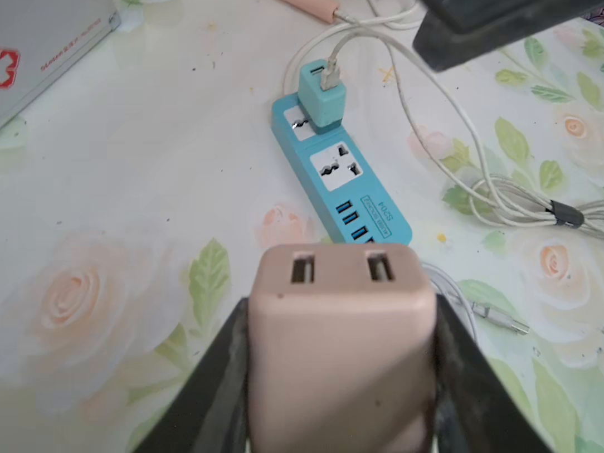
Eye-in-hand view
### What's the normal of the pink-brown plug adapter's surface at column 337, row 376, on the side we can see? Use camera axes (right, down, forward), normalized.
(-0.05, 0.35, -0.94)

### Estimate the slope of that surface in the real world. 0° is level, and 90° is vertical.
43°

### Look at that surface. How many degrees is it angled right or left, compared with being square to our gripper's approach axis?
Right by 4°

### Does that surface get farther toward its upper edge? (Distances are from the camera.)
No

